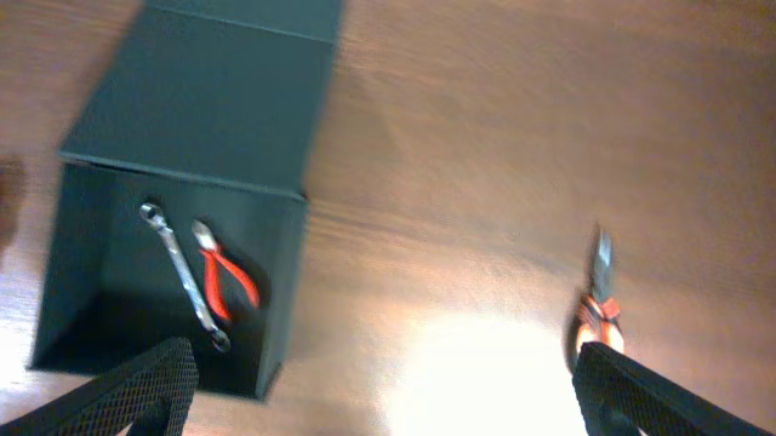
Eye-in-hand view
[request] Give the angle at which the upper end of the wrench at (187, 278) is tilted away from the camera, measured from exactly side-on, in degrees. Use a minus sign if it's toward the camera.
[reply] 0
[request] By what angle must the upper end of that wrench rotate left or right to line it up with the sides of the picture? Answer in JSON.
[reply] {"turn": "right", "degrees": 26}
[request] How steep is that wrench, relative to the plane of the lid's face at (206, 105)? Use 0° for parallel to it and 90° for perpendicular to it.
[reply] 25°
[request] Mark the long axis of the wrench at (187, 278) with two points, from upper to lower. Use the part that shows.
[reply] (149, 201) and (223, 353)
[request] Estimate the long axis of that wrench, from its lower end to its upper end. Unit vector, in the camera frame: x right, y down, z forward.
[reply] x=-0.40, y=-0.91, z=-0.08
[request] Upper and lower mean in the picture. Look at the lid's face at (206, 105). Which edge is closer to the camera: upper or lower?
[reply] lower
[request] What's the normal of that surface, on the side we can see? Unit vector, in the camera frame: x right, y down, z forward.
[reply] x=0.13, y=-0.44, z=-0.89
